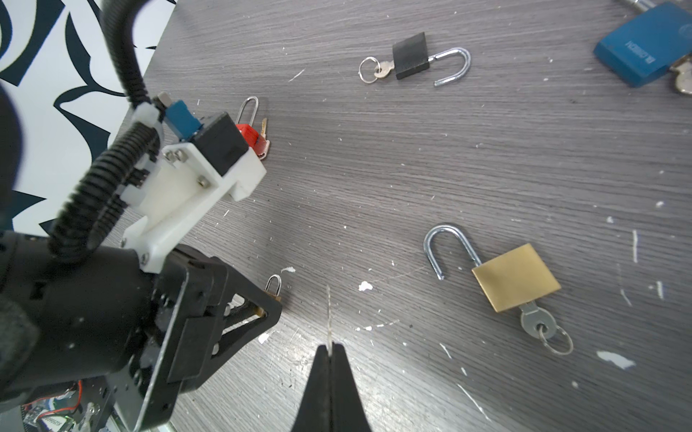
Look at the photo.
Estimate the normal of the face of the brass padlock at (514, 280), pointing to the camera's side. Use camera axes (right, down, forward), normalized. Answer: x=-0.42, y=-0.27, z=-0.87
